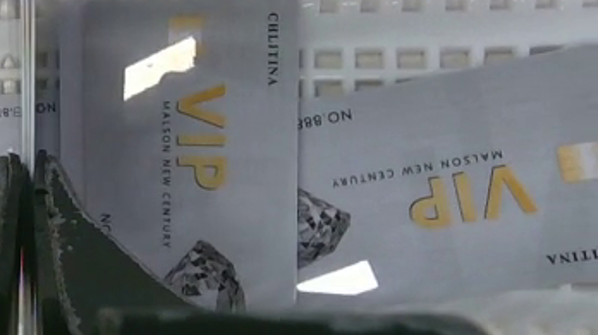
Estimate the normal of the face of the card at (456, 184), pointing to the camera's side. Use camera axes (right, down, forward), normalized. [0.14, 0.16, -0.98]
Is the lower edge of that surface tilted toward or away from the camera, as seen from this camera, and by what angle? away from the camera by 11 degrees
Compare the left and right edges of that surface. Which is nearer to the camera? the left edge
